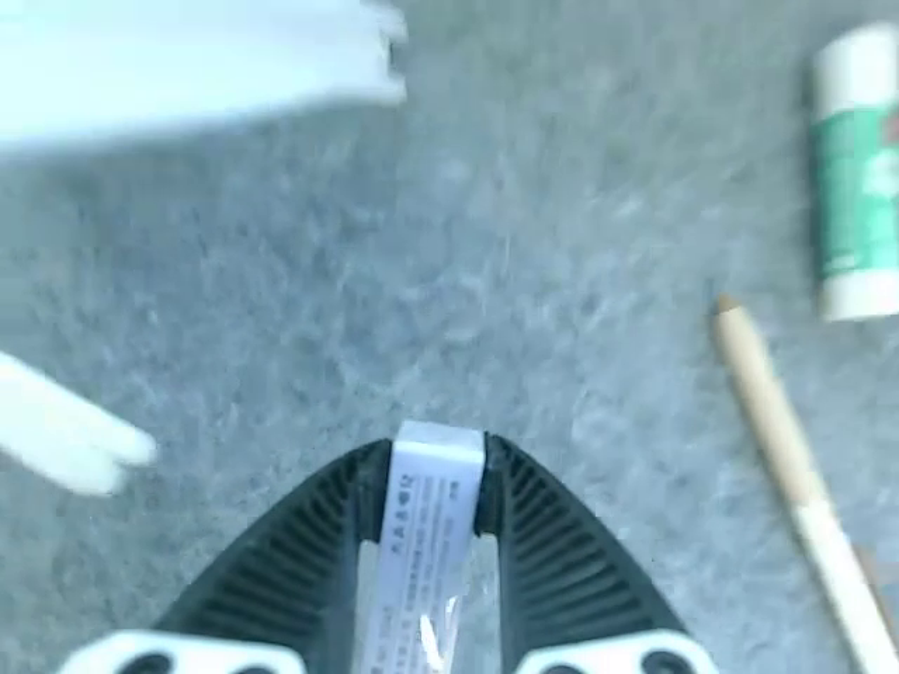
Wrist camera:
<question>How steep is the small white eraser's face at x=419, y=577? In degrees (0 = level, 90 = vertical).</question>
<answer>13 degrees.</answer>
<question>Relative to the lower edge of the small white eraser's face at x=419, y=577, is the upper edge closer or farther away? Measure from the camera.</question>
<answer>Closer.</answer>
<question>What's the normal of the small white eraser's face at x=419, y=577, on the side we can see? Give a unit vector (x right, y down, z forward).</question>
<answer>(0.00, 0.18, -0.98)</answer>
